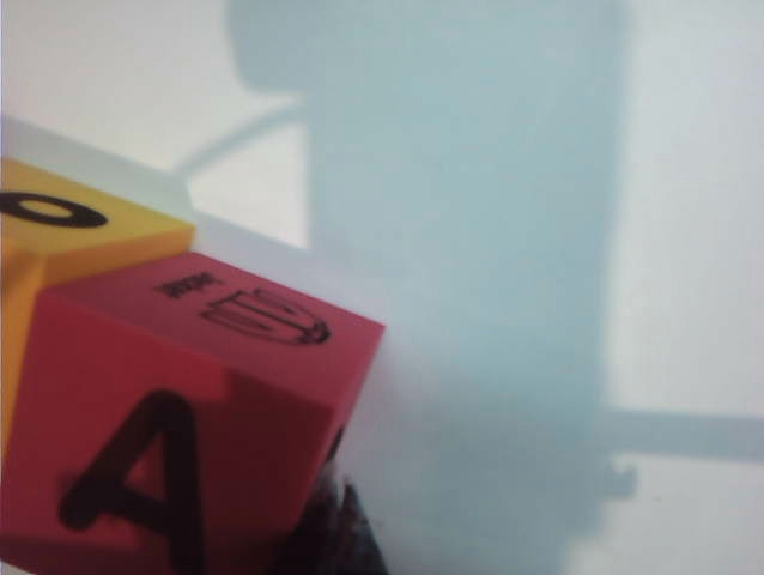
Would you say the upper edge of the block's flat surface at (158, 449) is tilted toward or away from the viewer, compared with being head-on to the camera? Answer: Toward.
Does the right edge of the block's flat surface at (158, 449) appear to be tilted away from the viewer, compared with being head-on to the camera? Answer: No.
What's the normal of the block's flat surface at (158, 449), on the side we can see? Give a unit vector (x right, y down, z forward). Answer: x=-0.11, y=0.15, z=-0.98
